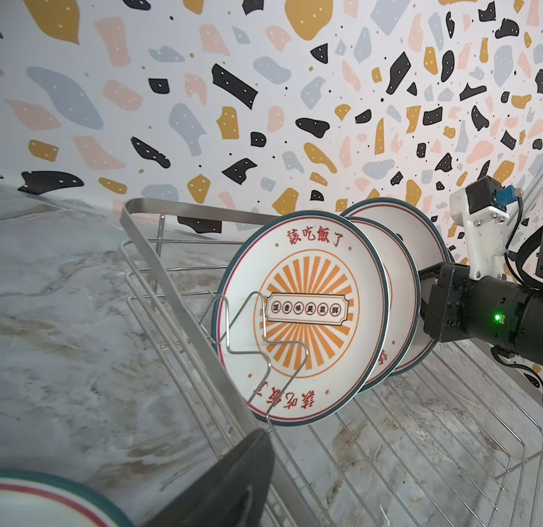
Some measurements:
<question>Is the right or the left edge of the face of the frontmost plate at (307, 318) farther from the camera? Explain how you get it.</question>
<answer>Normal (right, down, forward): x=-0.64, y=-0.26, z=-0.72
Result: The left edge</answer>
